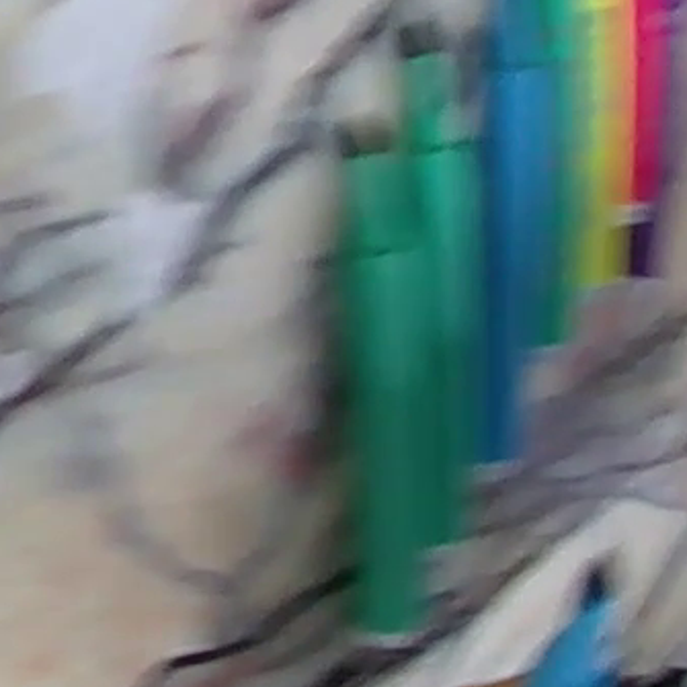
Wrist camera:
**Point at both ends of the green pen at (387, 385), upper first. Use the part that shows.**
(364, 127) and (390, 641)

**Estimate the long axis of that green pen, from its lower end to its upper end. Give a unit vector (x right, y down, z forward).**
[-0.10, -0.90, -0.42]

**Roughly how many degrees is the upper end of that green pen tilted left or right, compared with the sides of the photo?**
Left by 3°.

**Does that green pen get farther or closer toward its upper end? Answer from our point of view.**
Closer.

